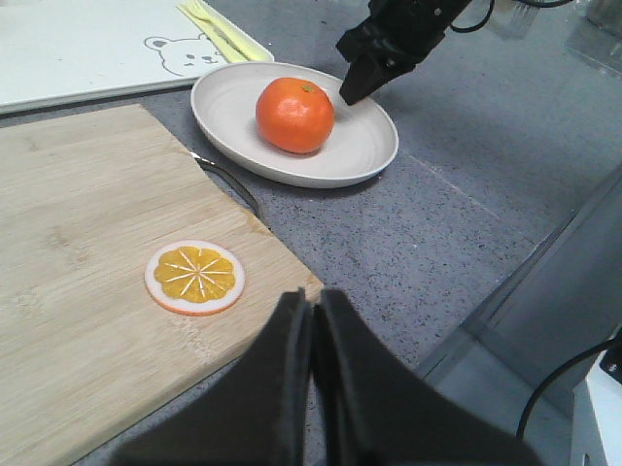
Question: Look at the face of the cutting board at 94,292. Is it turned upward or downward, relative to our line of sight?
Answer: Up.

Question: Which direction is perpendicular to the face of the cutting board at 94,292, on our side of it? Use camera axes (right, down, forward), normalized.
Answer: x=0.22, y=-0.68, z=-0.70

